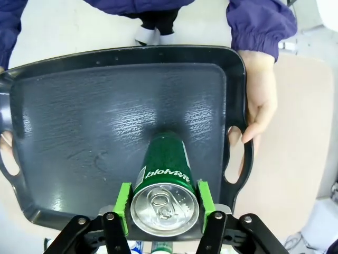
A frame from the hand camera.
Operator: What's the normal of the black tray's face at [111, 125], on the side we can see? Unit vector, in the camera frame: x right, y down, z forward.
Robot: x=0.00, y=0.19, z=-0.98
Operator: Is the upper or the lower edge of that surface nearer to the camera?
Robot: upper
